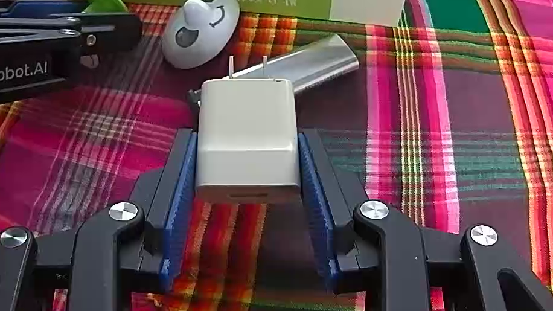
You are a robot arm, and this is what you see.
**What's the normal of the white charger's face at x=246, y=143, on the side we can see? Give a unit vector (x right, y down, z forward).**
[0.07, -0.38, -0.92]

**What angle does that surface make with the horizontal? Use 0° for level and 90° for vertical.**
5°

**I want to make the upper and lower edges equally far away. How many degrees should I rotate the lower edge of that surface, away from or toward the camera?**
turn it 24° away from the camera

